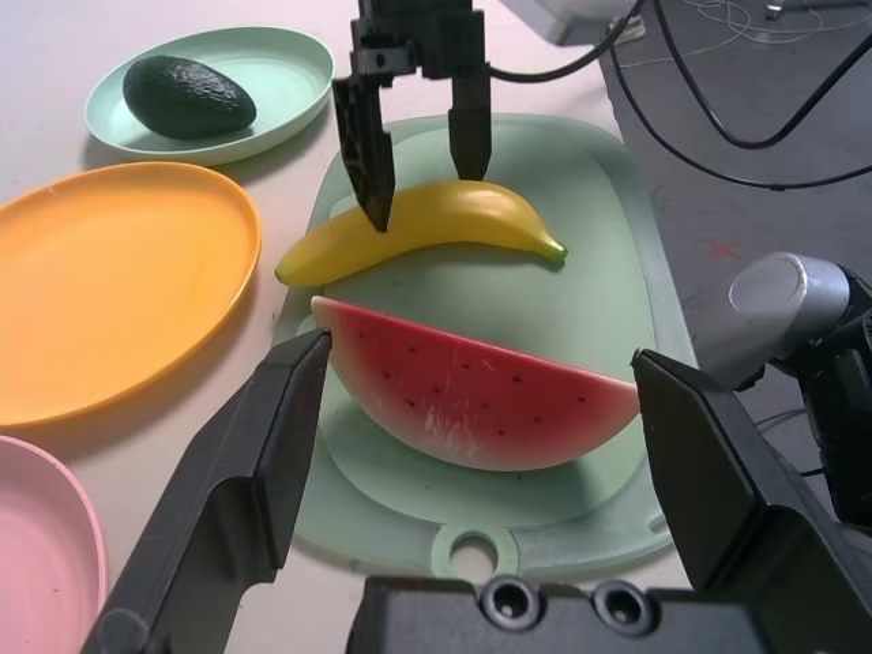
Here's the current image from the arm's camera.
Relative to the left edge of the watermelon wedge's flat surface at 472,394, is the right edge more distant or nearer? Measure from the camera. Nearer.
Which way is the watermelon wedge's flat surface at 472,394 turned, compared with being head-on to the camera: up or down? Down.
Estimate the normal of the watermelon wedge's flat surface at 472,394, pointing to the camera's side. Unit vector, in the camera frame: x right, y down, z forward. x=-0.31, y=0.48, z=-0.82
